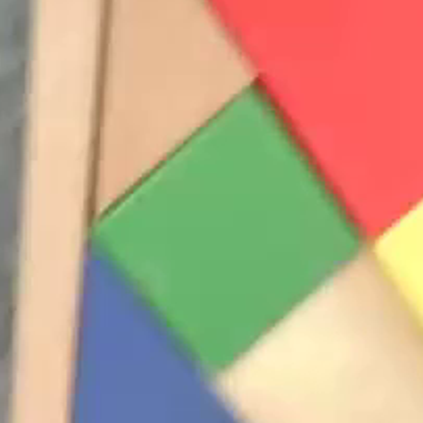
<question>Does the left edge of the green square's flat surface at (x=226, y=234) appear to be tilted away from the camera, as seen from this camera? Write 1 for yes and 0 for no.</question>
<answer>0</answer>
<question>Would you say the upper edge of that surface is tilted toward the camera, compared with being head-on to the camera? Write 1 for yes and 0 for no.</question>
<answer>1</answer>
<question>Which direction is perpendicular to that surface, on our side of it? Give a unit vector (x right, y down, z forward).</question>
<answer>[0.31, 0.22, -0.92]</answer>
